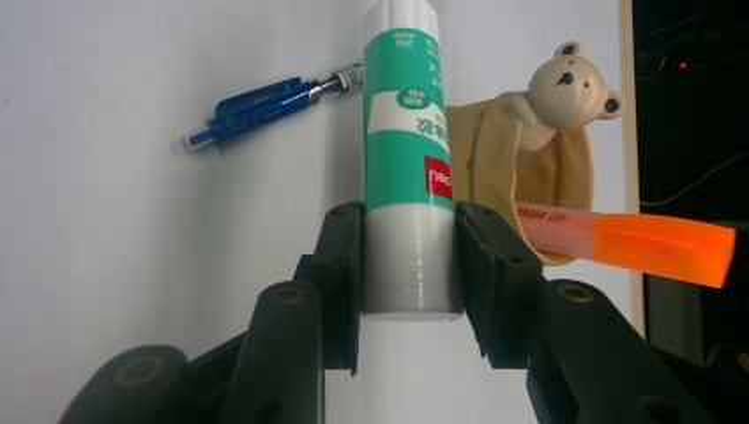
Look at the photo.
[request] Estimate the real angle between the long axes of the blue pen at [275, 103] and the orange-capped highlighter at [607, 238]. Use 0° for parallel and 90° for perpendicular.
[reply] 89°
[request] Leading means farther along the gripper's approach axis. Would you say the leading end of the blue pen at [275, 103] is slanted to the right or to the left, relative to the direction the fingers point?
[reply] To the right
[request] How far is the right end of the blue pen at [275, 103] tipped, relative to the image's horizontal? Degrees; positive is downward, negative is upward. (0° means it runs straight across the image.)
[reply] -20
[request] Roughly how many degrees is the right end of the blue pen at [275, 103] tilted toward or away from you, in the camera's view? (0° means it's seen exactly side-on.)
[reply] Away from me by 28°
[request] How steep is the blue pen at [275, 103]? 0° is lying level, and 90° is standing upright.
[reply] 2°
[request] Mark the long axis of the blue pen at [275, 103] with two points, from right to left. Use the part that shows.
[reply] [364, 70] and [180, 138]
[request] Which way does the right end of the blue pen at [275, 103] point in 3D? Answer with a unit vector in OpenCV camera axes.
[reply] x=0.71, y=-0.46, z=0.53
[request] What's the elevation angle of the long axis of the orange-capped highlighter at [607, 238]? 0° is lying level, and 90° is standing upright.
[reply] 77°
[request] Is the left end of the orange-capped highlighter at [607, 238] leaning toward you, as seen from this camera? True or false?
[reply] False
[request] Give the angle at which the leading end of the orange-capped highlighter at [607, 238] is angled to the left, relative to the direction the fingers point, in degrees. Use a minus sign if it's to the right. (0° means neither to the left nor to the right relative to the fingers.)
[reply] 41
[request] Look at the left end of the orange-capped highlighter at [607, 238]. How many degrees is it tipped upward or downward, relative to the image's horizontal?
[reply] Upward by 10°
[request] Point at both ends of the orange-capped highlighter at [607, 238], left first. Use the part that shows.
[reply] [513, 221] and [730, 260]
